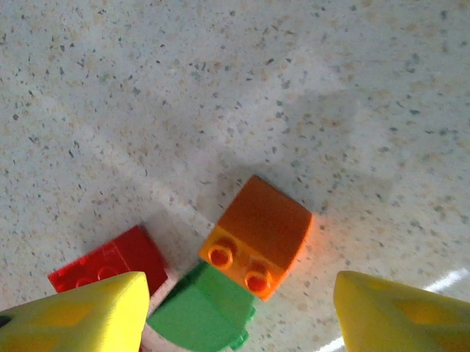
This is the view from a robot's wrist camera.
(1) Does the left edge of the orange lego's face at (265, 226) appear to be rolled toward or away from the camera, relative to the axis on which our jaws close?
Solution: Toward the camera.
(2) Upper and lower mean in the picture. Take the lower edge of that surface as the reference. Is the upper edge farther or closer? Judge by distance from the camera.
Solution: Farther.
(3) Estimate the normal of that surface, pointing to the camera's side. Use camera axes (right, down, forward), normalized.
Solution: (0.25, -0.63, -0.74)
